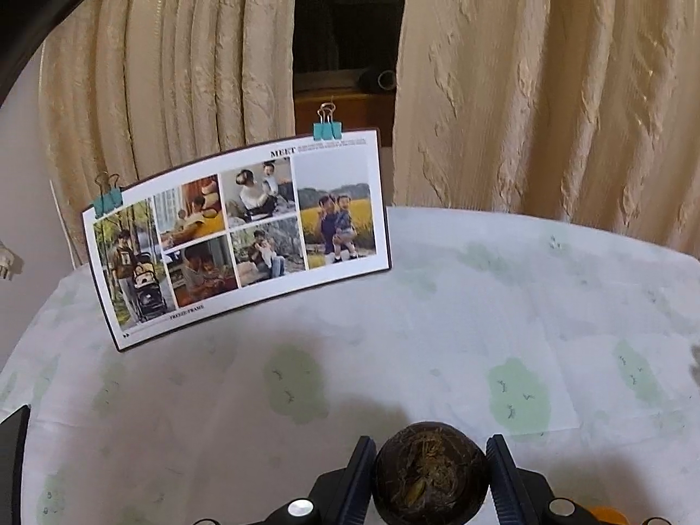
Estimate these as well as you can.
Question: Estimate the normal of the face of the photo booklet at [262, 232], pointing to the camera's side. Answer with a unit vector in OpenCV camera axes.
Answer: (0.25, 0.17, -0.95)

